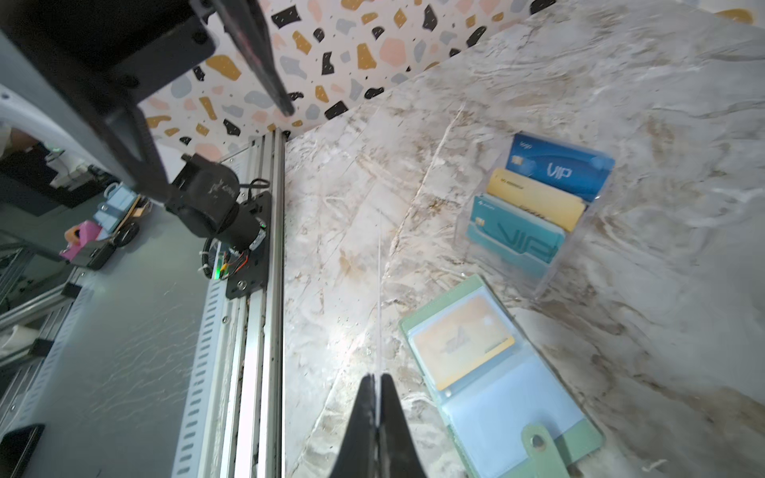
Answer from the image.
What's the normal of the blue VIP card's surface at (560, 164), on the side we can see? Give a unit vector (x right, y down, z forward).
(-0.77, 0.43, -0.48)
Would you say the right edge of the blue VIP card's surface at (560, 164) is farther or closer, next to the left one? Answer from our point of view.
Closer.
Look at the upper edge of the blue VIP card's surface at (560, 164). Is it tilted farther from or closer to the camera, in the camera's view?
Closer to the camera.
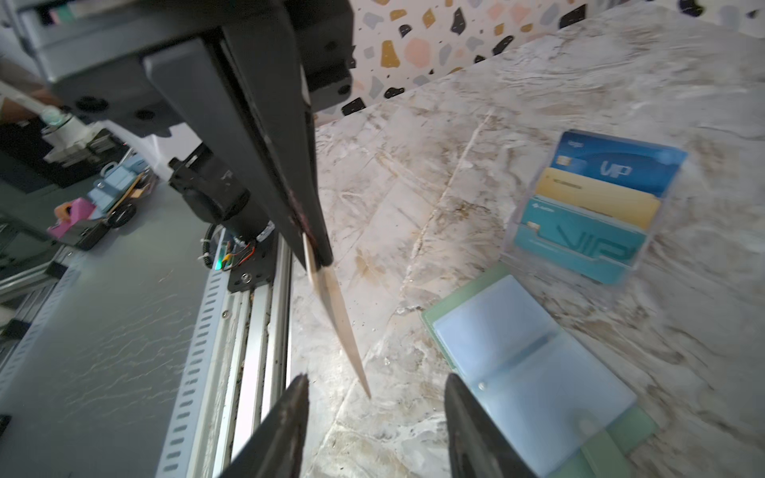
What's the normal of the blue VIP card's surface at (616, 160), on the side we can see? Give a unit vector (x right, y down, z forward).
(-0.68, 0.36, -0.64)
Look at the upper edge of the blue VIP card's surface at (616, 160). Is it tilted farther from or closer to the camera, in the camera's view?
Closer to the camera.
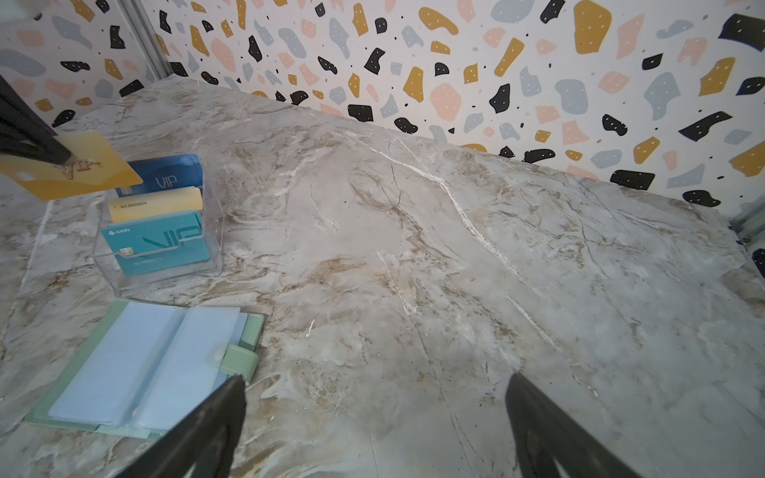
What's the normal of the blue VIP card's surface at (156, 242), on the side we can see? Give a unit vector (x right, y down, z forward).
(0.31, 0.41, -0.86)
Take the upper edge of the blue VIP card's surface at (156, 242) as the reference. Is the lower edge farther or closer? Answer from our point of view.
Farther.
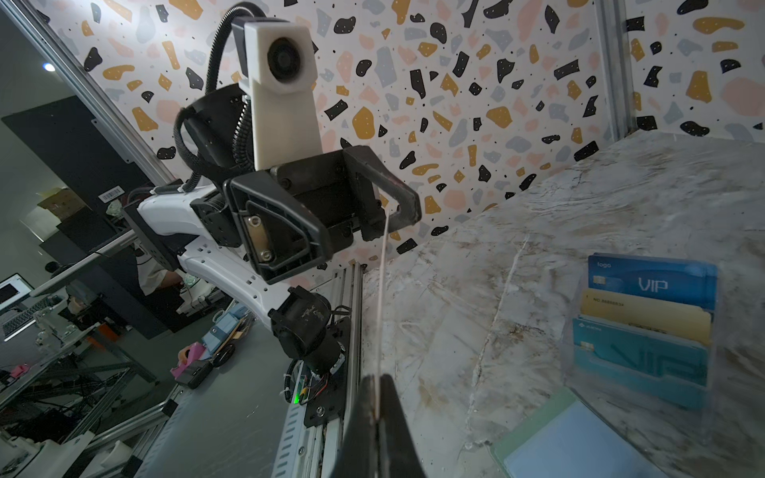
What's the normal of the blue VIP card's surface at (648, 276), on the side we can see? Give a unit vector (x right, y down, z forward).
(-0.80, 0.18, -0.57)
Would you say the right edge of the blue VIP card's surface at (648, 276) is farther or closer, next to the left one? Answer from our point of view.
Closer.
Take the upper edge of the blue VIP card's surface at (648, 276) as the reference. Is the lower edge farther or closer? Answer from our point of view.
Farther.
